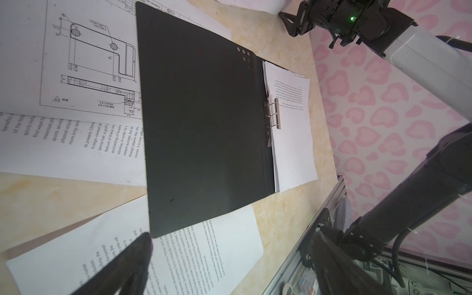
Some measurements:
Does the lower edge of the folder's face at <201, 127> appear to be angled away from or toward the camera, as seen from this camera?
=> toward
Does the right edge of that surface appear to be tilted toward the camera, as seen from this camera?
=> no
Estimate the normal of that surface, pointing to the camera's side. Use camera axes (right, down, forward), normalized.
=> [0.65, -0.09, -0.75]
